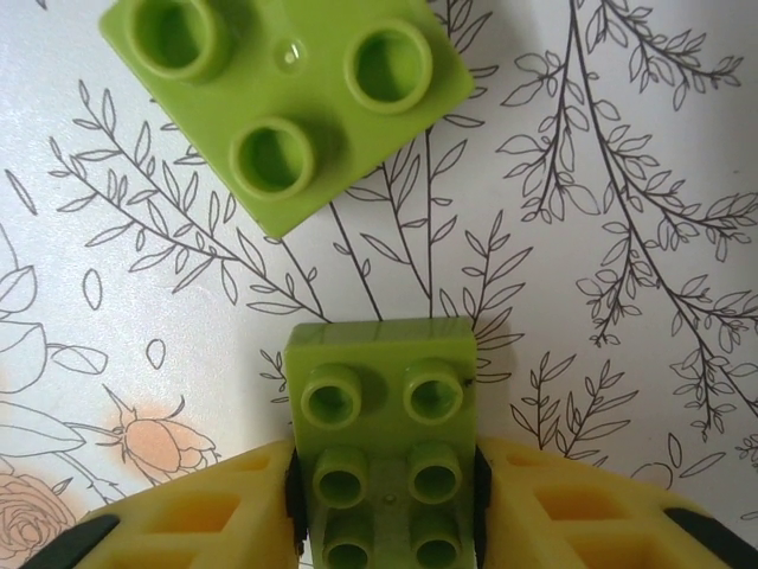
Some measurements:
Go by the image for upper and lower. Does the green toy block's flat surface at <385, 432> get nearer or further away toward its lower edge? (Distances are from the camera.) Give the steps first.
Normal (right, down, forward): x=-0.01, y=0.26, z=-0.97
Result: further away
